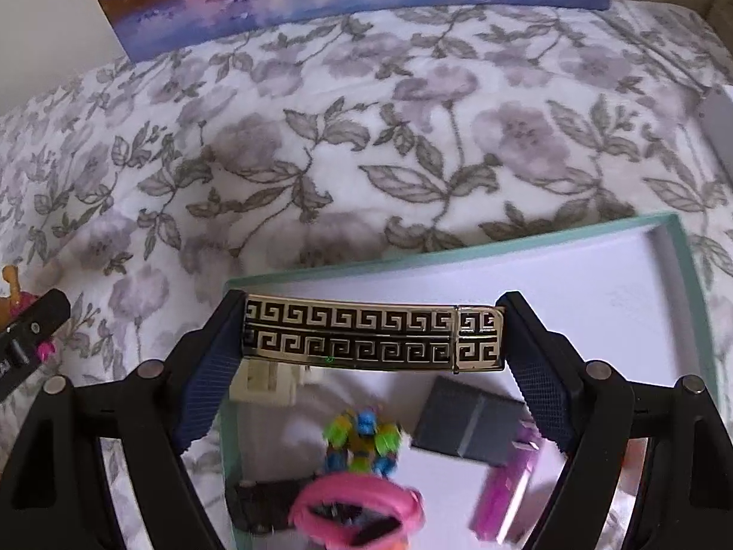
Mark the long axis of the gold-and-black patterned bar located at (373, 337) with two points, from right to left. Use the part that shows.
(504, 338) and (243, 324)
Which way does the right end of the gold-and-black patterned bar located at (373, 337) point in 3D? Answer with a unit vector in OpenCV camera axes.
(1.00, 0.06, -0.04)
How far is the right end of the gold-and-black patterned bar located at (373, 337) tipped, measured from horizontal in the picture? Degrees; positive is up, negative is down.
-3
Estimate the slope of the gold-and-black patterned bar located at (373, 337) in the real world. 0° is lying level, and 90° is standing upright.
8 degrees.
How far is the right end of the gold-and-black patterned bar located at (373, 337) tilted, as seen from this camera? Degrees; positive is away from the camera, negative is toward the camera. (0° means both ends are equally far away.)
-1
